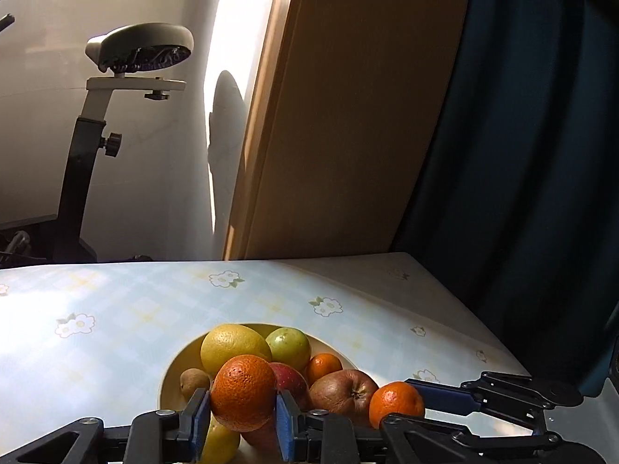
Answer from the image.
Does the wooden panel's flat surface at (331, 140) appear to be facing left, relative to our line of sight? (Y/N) N
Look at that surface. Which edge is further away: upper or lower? lower
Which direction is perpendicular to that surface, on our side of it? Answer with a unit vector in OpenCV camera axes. [0.46, 0.49, -0.74]
